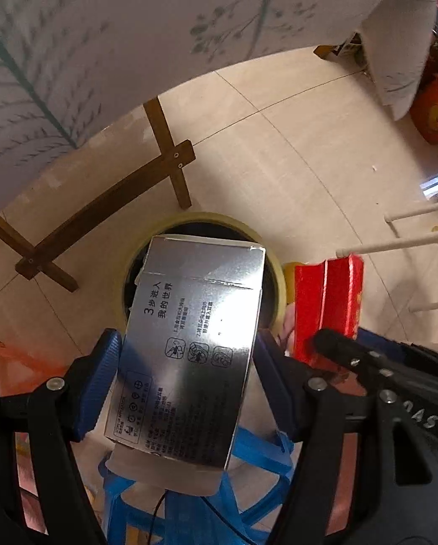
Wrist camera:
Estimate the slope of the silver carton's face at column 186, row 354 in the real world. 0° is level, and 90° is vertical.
20°
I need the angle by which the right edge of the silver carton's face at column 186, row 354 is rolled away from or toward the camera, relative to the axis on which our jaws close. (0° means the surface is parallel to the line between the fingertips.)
9° toward the camera
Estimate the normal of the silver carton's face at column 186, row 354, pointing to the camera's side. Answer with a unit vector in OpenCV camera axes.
x=-0.05, y=-0.35, z=-0.94
